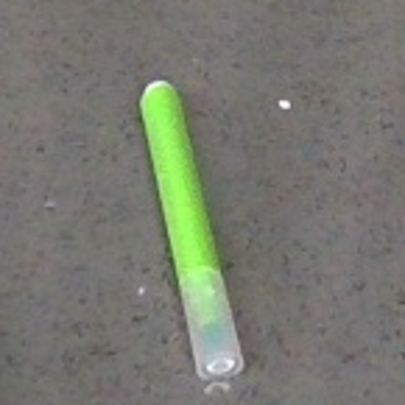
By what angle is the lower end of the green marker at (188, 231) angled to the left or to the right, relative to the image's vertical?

right by 13 degrees

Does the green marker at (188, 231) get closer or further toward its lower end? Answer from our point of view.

closer

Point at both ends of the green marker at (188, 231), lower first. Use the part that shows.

(222, 378) and (154, 82)

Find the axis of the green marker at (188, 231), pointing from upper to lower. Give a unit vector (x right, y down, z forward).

(0.18, 0.72, -0.68)

